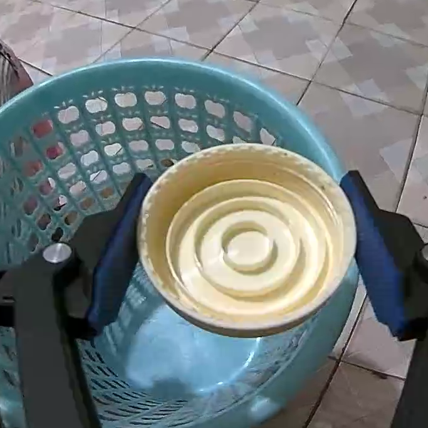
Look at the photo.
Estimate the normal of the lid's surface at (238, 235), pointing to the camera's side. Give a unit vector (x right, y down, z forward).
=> x=-0.07, y=-0.42, z=-0.90
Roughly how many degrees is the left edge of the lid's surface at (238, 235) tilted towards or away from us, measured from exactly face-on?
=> Away from us by 1°.
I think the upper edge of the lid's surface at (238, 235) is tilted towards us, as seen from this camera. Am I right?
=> No.
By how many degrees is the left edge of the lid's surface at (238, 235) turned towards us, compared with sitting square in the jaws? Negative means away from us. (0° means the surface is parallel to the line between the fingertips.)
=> -1
